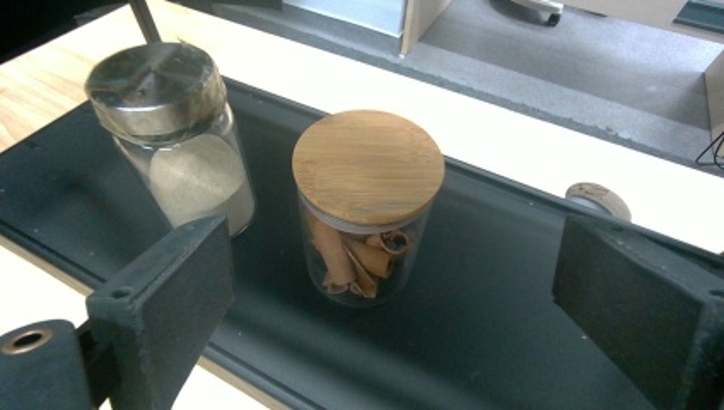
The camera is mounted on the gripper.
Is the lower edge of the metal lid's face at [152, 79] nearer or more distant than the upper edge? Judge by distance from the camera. Nearer
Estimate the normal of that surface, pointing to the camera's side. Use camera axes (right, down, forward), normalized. x=0.06, y=-0.59, z=-0.80
